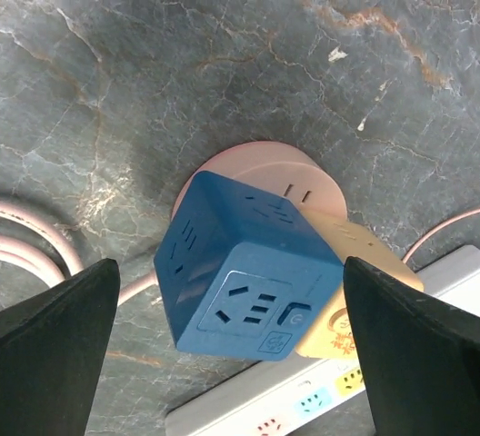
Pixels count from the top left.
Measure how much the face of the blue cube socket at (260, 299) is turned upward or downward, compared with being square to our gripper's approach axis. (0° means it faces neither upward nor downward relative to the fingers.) Up by 18 deg
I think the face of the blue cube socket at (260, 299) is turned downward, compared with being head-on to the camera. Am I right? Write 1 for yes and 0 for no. 1
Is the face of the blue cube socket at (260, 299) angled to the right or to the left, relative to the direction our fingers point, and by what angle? Right by 18 deg
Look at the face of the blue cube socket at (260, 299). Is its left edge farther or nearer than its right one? Nearer
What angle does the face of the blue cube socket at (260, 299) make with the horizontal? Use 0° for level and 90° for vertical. 0 deg
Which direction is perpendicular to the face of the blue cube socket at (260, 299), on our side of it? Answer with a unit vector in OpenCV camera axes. [0.32, 0.51, -0.80]
